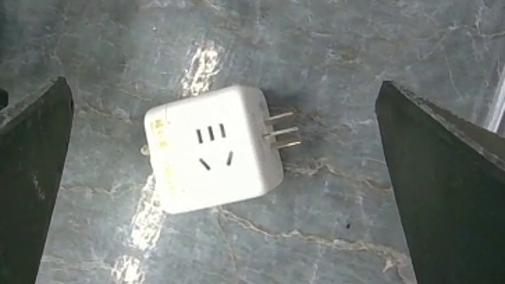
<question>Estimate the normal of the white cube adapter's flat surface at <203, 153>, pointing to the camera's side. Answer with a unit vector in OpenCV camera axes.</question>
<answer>x=-0.21, y=0.07, z=-0.97</answer>
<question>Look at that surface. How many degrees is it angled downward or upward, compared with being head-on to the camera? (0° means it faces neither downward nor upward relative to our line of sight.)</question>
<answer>Down by 5°.</answer>
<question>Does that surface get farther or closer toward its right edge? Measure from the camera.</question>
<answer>Closer.</answer>
